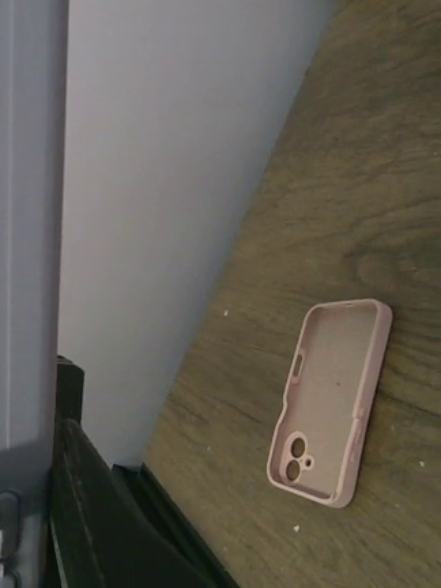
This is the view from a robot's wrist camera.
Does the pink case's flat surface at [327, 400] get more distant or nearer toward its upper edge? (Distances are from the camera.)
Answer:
More distant.
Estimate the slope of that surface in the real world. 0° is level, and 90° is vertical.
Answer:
1°.
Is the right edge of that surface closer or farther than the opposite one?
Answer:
Closer.
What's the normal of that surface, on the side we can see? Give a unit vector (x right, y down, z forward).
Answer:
x=-0.81, y=-0.38, z=-0.44
